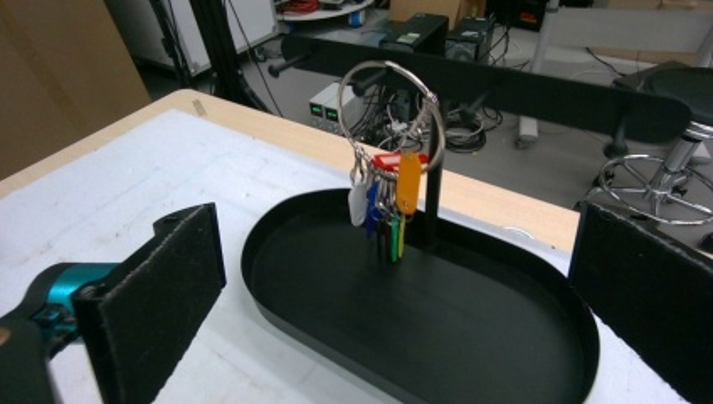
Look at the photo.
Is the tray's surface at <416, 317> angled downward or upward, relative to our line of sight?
up
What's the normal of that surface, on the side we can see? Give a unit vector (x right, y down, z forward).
(-0.06, -0.71, -0.70)
